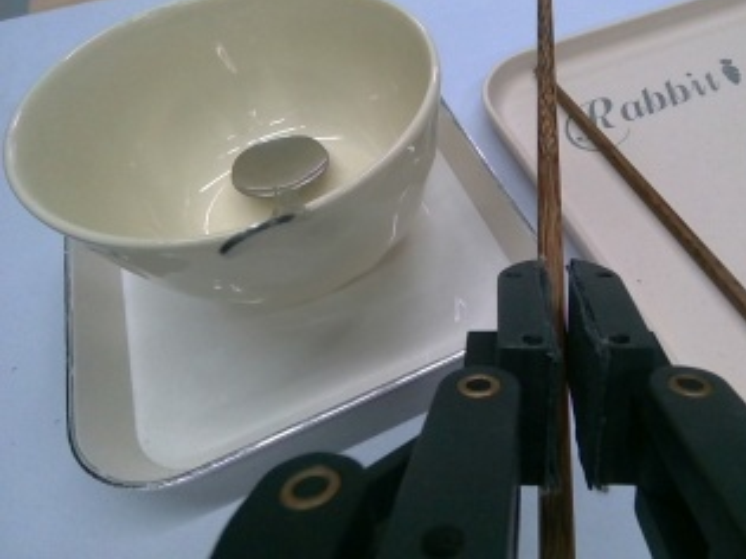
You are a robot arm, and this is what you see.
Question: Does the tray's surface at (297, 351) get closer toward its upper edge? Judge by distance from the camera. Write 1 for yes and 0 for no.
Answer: 0

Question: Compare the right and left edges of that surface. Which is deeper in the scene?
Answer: Left

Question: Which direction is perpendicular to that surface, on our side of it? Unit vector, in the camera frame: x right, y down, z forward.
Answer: x=-0.23, y=-0.55, z=-0.81

